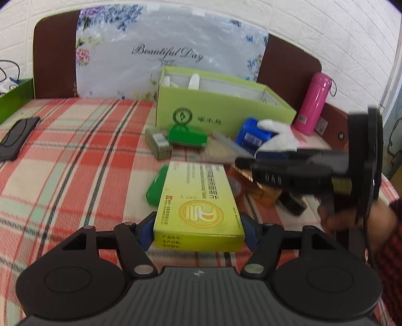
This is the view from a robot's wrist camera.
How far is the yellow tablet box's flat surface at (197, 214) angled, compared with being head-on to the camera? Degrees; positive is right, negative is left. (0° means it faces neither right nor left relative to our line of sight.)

8

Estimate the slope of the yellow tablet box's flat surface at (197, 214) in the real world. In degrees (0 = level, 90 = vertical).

5 deg.

